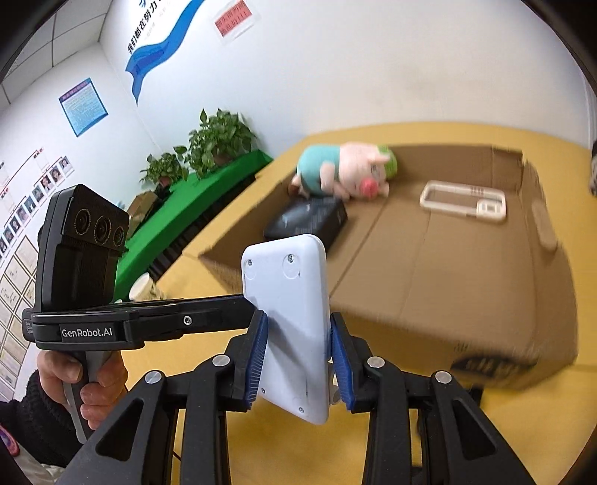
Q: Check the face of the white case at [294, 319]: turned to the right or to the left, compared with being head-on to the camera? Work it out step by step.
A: Normal (right, down, forward): [-0.65, 0.02, -0.76]
Result: Left.
